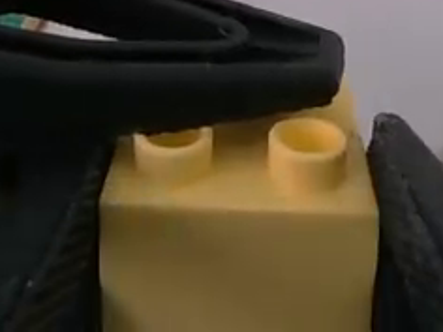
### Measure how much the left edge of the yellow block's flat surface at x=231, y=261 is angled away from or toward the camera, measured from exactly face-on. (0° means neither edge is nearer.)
Toward by 1°

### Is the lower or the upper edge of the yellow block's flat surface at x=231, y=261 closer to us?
Upper

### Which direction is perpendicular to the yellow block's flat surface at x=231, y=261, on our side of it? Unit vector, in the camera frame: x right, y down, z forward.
(0.00, 0.53, -0.85)

